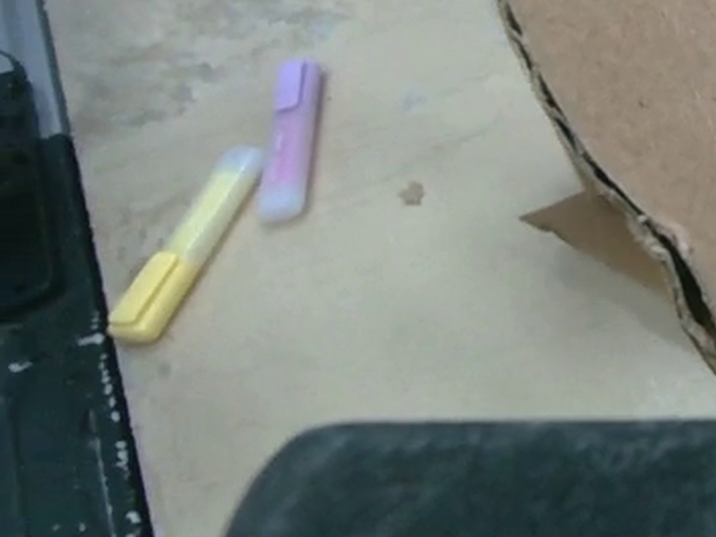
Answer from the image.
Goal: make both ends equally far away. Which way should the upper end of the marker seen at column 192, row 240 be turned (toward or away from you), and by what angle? Turn it toward me by 26°
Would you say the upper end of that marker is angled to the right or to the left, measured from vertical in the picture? Right
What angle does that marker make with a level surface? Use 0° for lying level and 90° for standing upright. 5°
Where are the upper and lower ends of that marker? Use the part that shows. column 255, row 148 and column 123, row 341
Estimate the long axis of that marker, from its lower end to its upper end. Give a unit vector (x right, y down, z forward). x=0.34, y=-0.82, z=0.46
